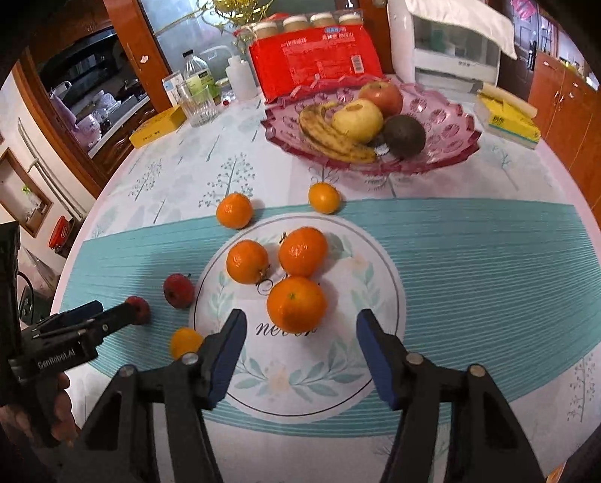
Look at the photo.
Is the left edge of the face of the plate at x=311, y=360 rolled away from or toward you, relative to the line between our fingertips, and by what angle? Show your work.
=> Normal (right, down, forward): x=-0.18, y=-0.54, z=-0.82
Line between the fingertips: x=1.00, y=0.00, z=0.00
Result: 11° away
